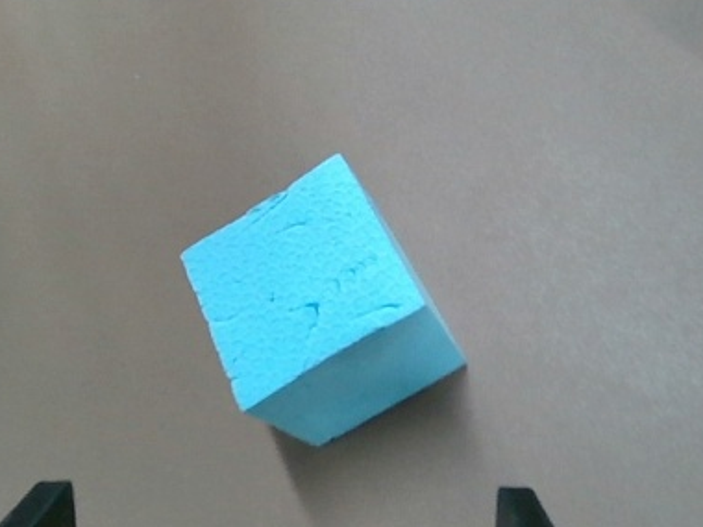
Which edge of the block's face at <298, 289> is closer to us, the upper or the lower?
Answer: Lower.
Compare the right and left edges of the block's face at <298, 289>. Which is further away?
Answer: Left.
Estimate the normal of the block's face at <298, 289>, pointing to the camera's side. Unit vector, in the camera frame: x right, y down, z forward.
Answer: (-0.31, -0.36, -0.88)
